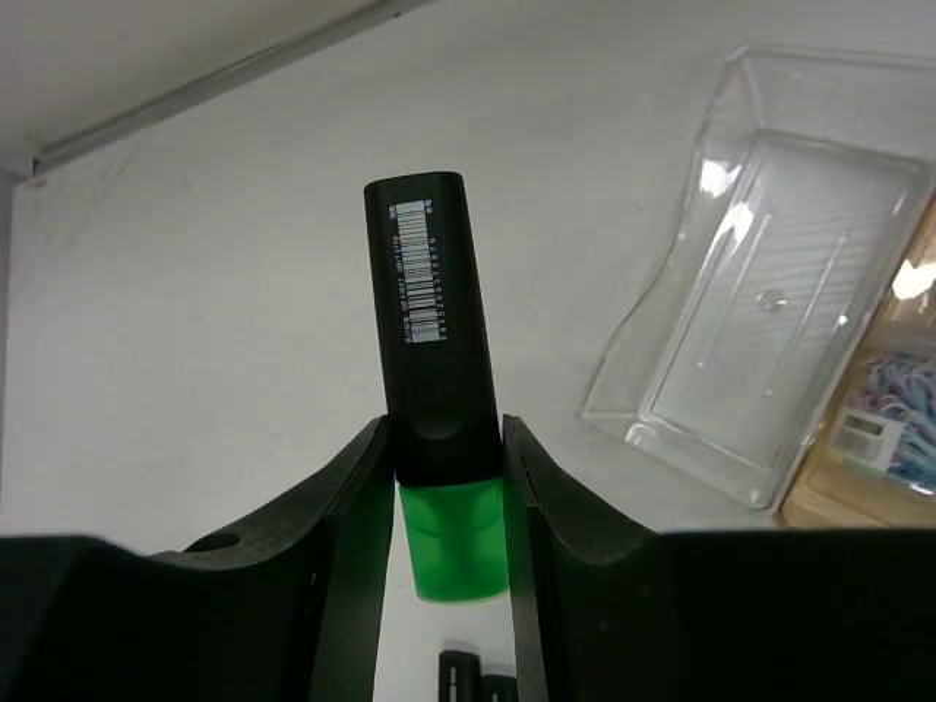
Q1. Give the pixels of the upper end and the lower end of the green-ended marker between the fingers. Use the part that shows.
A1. column 406, row 175 and column 467, row 601

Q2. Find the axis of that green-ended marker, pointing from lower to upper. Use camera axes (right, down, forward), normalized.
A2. (-0.14, -0.99, 0.00)

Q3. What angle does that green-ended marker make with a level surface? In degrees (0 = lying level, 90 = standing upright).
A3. 8 deg

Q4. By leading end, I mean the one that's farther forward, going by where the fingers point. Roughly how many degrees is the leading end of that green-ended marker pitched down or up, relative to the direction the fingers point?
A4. Up by 41 deg

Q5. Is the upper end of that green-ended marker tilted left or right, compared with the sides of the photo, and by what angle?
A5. Left by 8 deg

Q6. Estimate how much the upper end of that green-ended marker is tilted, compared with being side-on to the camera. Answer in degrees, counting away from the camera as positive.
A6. -4

